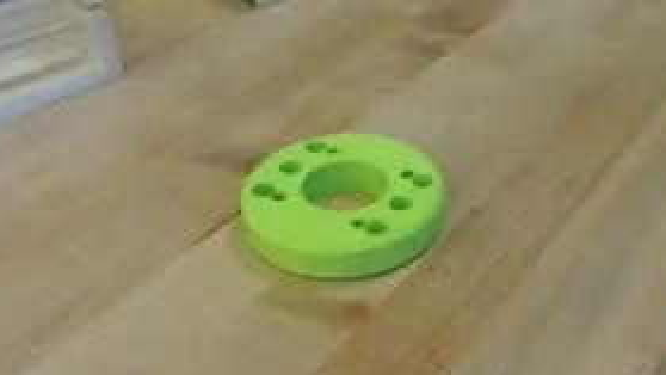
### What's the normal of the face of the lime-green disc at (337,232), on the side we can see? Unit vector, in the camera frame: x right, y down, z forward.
[-0.09, -0.78, -0.62]

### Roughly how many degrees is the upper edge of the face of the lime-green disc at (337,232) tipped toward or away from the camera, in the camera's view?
49 deg away

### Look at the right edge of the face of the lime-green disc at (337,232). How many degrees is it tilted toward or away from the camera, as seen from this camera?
8 deg toward

